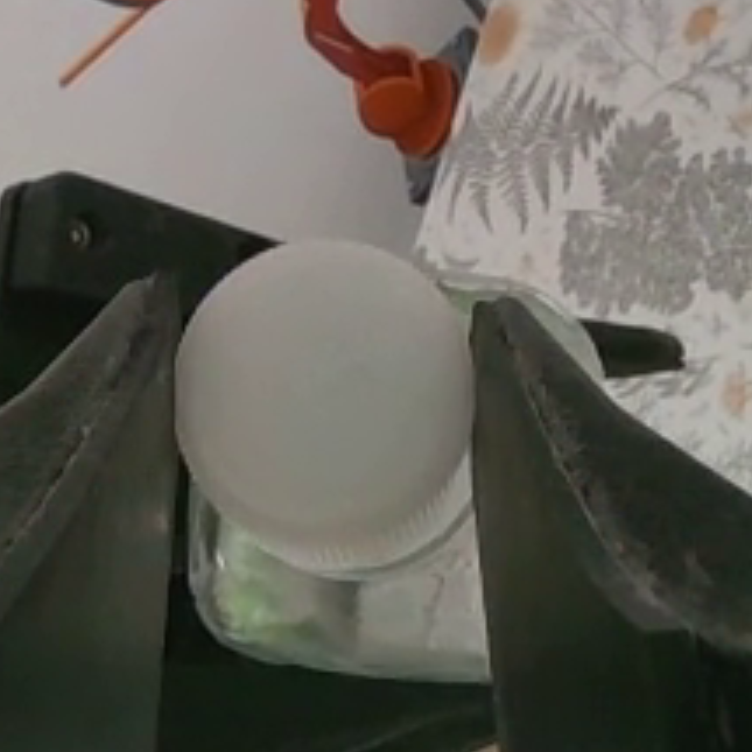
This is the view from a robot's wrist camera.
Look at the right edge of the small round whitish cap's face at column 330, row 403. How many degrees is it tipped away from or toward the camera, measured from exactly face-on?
0 degrees
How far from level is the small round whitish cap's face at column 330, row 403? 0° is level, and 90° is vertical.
61 degrees
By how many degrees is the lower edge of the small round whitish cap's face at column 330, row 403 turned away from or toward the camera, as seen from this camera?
7 degrees away from the camera
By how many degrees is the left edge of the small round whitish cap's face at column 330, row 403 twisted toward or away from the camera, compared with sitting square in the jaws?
1 degree toward the camera
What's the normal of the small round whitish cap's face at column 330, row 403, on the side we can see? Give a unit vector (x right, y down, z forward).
x=0.04, y=0.11, z=-0.99
